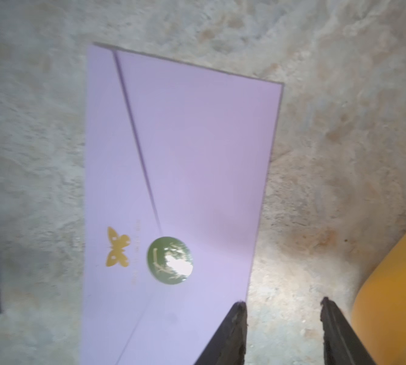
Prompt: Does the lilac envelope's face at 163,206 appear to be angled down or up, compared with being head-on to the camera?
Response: Down

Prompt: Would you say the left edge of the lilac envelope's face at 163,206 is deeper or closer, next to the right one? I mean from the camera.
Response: Deeper

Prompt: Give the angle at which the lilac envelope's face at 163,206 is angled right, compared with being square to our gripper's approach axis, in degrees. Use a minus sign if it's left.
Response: -1

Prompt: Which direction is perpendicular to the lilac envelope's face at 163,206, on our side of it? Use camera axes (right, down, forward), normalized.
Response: x=-0.39, y=0.10, z=-0.92

